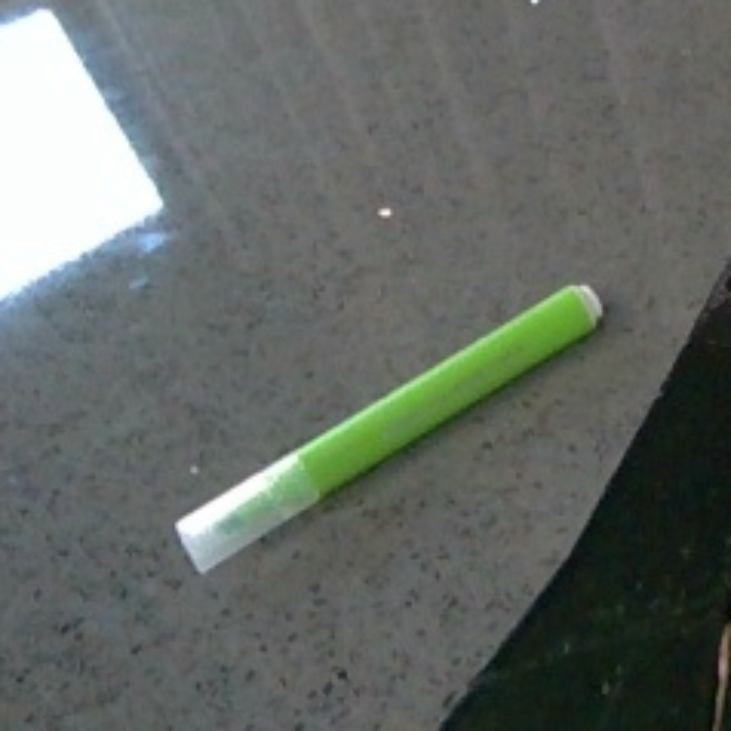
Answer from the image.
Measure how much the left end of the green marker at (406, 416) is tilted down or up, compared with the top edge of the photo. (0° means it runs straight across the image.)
Down by 31 deg
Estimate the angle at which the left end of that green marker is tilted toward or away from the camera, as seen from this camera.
0 deg
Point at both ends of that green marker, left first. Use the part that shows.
(186, 547) and (599, 299)
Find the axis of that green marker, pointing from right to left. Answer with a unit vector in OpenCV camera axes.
x=-0.87, y=0.49, z=0.01
